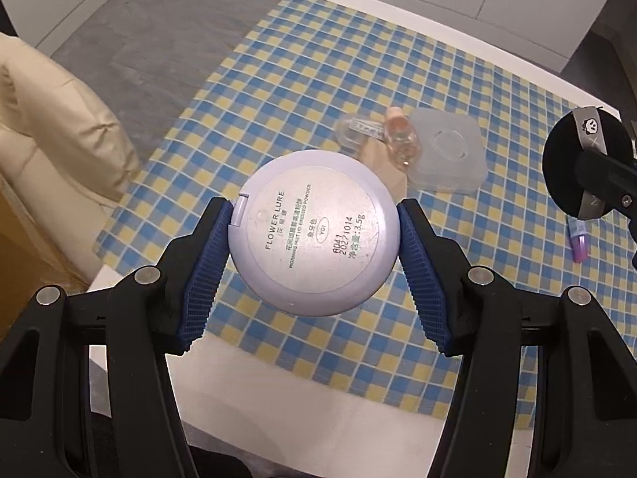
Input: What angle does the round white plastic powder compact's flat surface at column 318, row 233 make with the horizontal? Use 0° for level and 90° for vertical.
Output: 11 degrees
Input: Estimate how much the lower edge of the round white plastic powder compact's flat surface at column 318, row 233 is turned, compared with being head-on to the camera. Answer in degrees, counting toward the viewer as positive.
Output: 9
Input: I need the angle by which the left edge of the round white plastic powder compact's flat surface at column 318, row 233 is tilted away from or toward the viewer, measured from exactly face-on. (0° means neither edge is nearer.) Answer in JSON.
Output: {"direction": "toward", "degrees": 2}
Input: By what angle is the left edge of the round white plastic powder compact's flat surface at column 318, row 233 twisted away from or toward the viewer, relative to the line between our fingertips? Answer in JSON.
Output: {"direction": "none", "degrees": 0}
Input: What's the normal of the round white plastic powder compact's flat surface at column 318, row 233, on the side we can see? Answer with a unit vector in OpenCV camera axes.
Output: x=0.04, y=-0.14, z=-0.99
